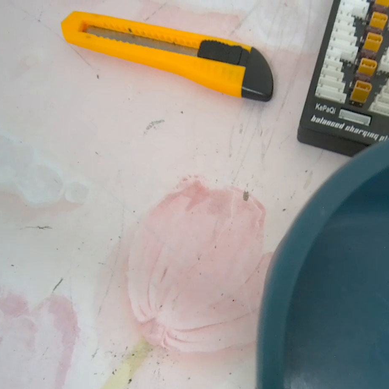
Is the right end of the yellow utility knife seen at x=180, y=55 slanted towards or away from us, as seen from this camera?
towards
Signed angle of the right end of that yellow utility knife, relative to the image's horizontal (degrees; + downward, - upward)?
16
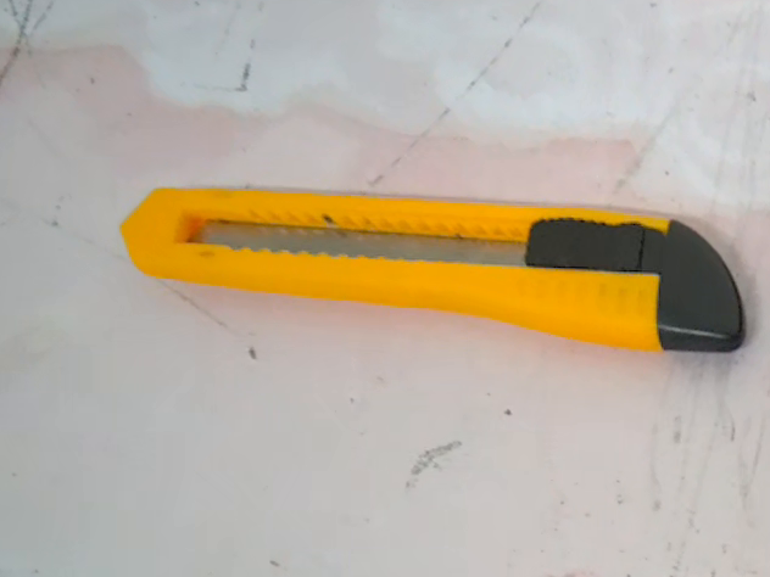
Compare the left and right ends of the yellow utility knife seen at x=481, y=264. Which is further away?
left
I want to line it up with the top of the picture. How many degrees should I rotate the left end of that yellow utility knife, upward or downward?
turn it down by 7 deg
